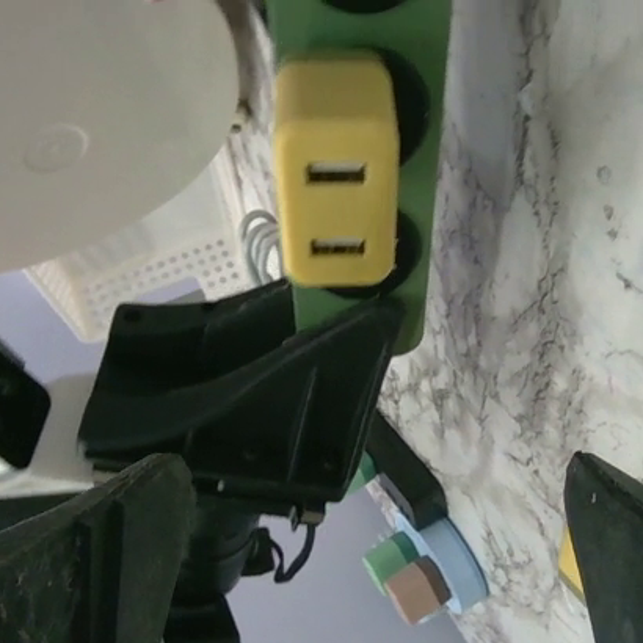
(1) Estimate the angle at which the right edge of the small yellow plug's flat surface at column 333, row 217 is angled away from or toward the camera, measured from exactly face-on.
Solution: away by 1°
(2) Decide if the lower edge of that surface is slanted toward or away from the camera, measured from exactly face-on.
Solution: away
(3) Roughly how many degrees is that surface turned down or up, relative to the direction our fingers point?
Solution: up by 6°
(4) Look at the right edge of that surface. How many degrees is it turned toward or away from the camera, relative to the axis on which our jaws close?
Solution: away by 5°
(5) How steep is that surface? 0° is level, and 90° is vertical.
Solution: 64°
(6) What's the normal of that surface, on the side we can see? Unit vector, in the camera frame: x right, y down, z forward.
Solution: x=0.01, y=0.62, z=-0.79
